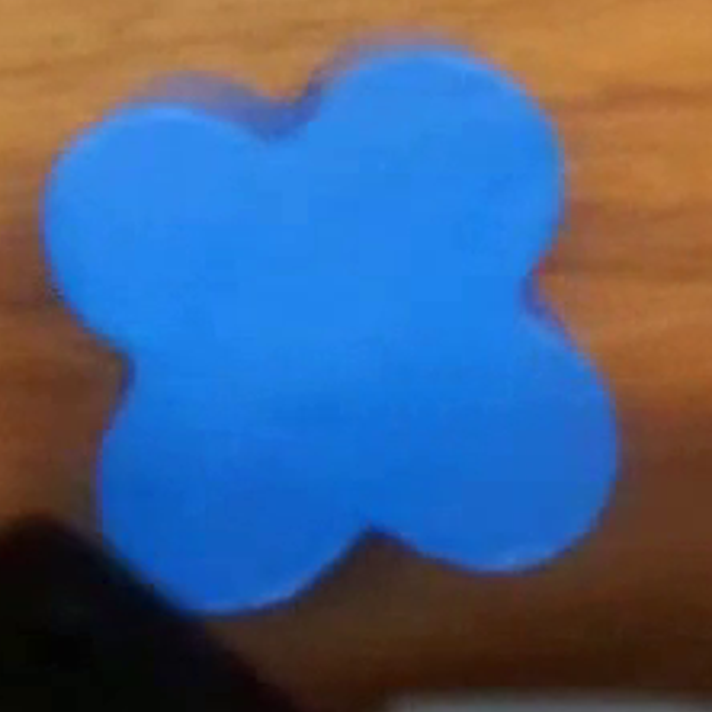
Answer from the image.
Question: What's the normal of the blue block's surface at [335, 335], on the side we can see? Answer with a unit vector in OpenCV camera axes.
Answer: x=0.04, y=0.27, z=-0.96

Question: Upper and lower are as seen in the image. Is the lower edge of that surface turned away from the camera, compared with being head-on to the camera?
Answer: Yes

